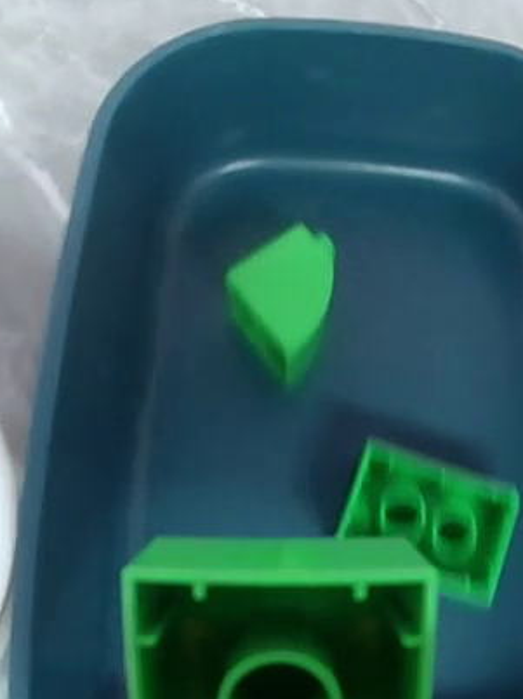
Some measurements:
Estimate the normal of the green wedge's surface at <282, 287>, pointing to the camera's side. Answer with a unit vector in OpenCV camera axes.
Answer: x=-0.01, y=-0.32, z=-0.95
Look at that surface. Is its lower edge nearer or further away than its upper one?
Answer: Nearer.
